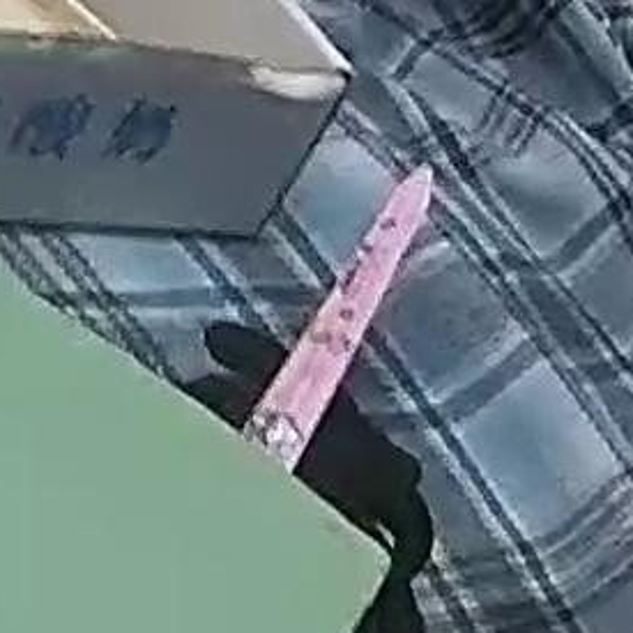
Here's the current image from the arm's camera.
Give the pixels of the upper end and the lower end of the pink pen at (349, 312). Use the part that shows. (430, 171) and (262, 450)
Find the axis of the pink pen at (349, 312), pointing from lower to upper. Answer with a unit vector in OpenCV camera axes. x=0.45, y=-0.64, z=0.62
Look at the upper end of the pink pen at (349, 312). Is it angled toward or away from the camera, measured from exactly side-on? away
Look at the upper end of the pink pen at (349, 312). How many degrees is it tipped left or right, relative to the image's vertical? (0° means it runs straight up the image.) right by 31 degrees
